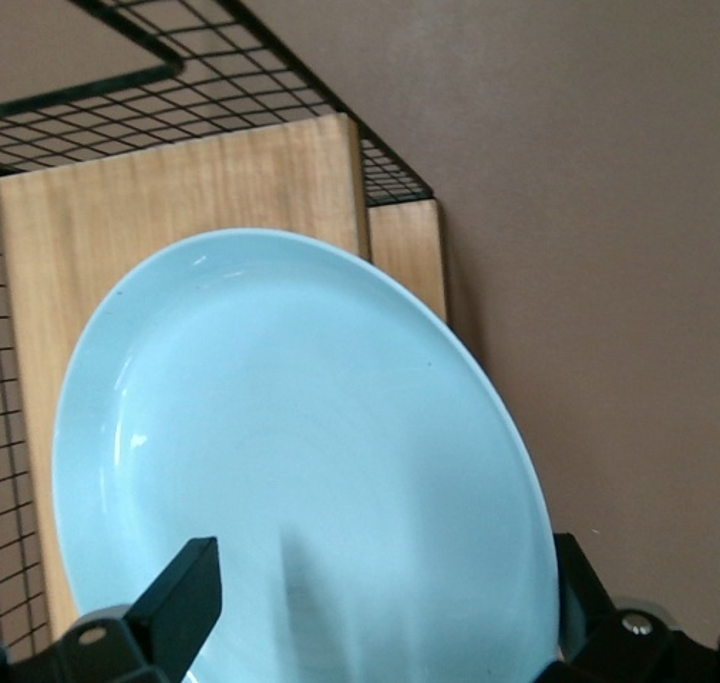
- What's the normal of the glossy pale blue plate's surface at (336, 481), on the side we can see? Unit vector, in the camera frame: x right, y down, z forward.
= [-0.45, 0.09, -0.89]
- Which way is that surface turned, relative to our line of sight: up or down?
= down
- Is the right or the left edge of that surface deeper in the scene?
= the left edge
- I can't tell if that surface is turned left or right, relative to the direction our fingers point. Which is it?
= left
